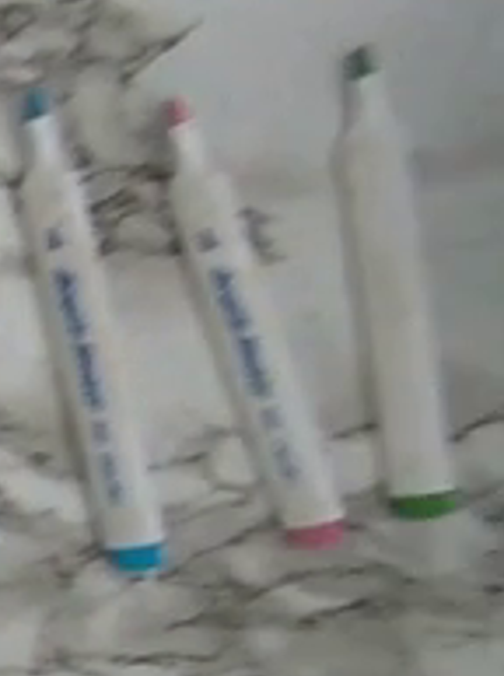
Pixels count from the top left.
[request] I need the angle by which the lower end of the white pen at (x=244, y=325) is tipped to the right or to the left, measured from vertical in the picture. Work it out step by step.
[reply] Ends: lower (x=322, y=547); upper (x=167, y=105)
Result: 19 deg right
